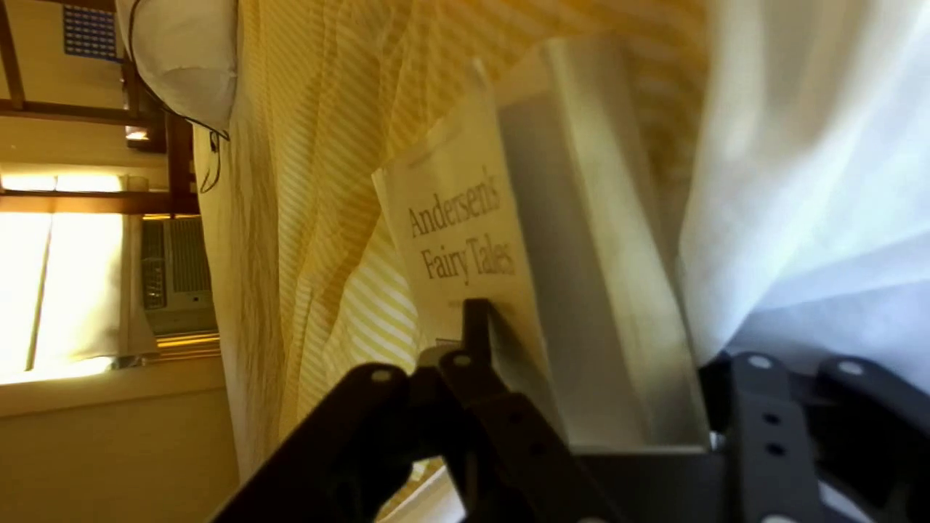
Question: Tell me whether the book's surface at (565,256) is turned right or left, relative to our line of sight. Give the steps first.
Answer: Normal (right, down, forward): x=-0.79, y=0.14, z=-0.60
Result: Left

